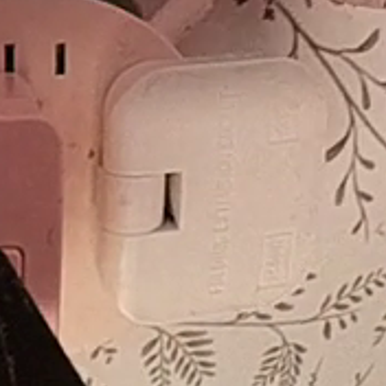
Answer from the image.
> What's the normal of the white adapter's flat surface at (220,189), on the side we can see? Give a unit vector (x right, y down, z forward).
(0.27, 0.30, -0.92)
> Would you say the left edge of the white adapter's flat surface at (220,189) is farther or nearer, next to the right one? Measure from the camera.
nearer
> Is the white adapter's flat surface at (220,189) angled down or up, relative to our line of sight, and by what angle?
18° down
